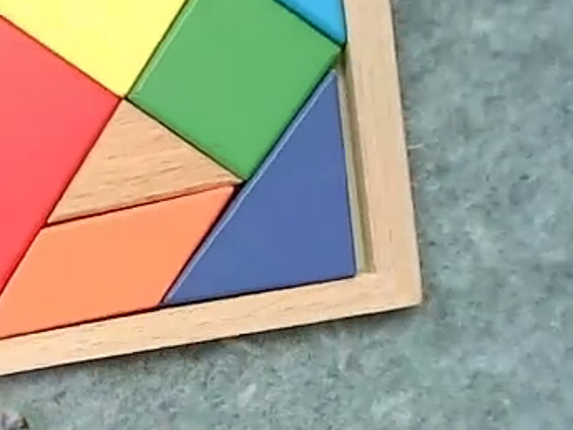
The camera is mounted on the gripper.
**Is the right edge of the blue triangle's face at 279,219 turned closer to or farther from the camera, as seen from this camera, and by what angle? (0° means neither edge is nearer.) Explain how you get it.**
Normal (right, down, forward): (0.22, 0.10, -0.97)
Result: 12° farther from the camera.

